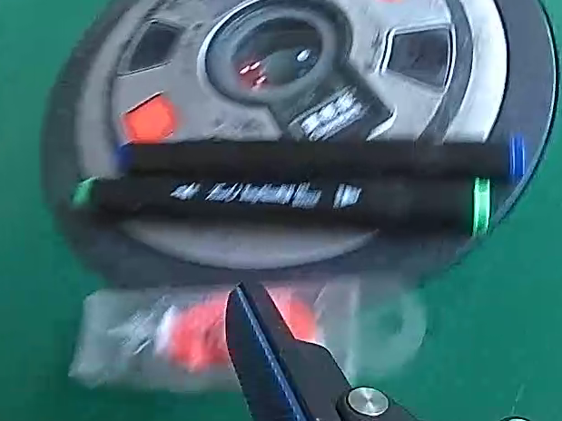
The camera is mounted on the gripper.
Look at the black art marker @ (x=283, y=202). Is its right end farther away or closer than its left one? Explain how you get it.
Ends: right (x=490, y=206); left (x=73, y=194)
Axis, left to right (right, down, forward): (0.95, 0.04, -0.31)
Result: Closer.
